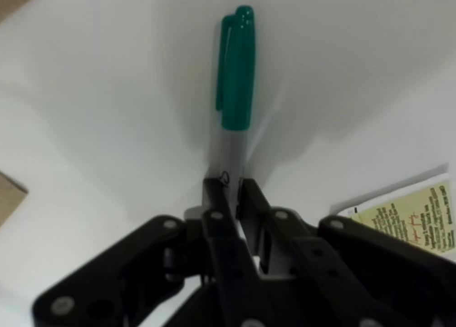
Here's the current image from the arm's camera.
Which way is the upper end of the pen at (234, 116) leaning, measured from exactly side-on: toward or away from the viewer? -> toward
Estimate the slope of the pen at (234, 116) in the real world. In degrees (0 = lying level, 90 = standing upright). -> 1°
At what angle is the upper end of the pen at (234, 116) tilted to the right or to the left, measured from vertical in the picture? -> 2° right
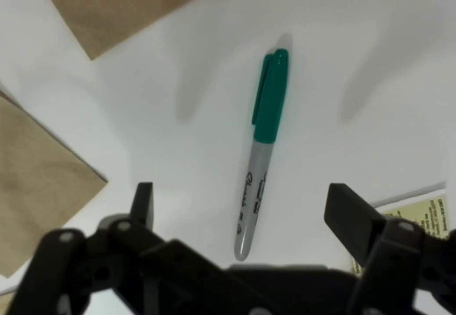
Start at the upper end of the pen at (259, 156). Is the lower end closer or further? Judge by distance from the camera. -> further
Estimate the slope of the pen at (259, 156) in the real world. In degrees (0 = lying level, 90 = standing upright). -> 2°
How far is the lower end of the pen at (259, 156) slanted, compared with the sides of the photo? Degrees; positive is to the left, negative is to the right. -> 11
